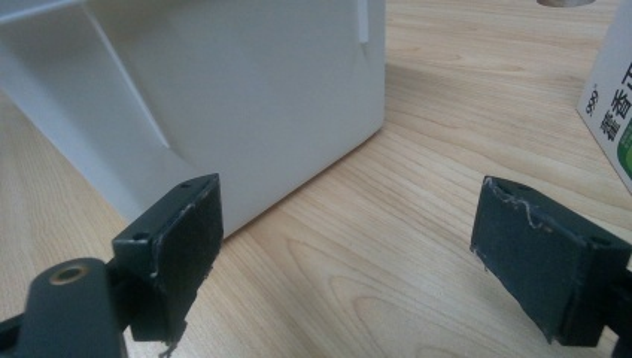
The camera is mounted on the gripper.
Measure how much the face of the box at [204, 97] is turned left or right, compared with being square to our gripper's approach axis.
Right by 42°.
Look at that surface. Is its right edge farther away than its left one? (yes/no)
Yes.
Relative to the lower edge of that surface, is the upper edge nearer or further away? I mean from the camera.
Nearer.
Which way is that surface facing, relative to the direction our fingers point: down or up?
Down.
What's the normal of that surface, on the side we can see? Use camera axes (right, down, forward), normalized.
x=0.65, y=0.46, z=-0.60
